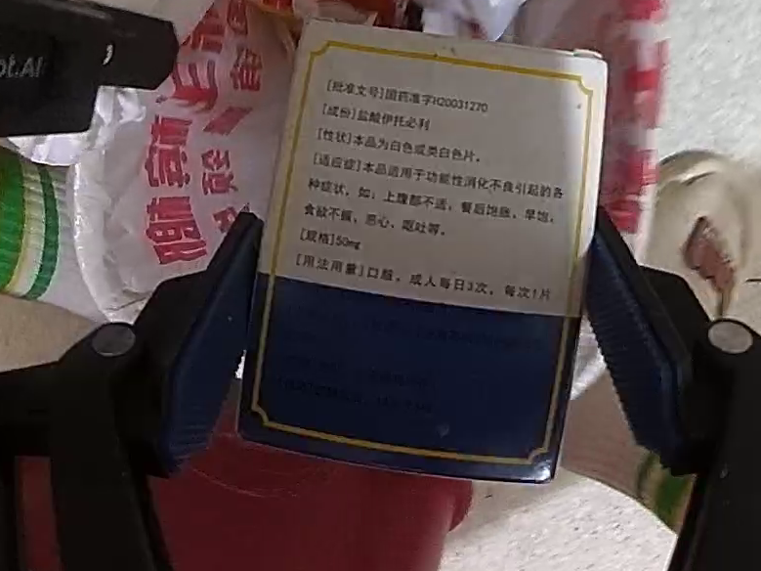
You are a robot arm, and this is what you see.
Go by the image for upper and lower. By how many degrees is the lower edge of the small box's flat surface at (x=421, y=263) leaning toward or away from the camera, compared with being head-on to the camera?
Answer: toward by 2°
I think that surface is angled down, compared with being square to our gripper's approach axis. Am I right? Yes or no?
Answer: no
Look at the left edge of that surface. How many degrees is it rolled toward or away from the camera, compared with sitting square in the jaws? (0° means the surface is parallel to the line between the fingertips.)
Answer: toward by 1°
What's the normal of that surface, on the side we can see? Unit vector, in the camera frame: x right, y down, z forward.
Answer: [-0.06, 0.01, -1.00]
